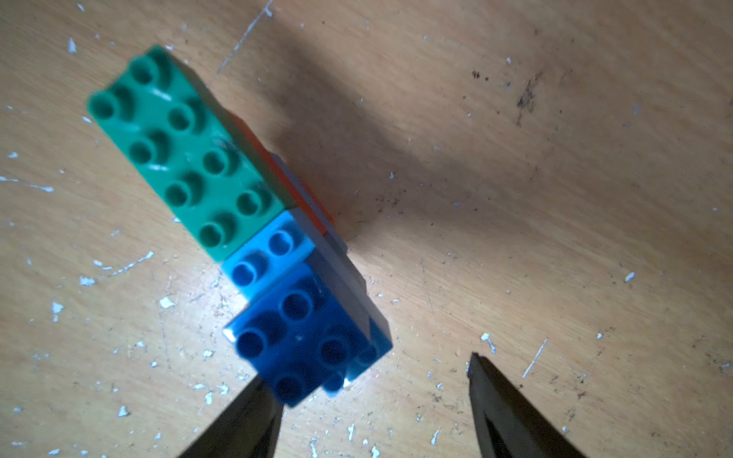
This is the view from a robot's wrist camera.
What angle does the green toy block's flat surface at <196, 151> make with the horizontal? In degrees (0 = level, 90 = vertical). 8 degrees.
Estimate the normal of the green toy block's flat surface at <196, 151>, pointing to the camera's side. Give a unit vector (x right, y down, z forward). x=0.06, y=-0.02, z=-1.00
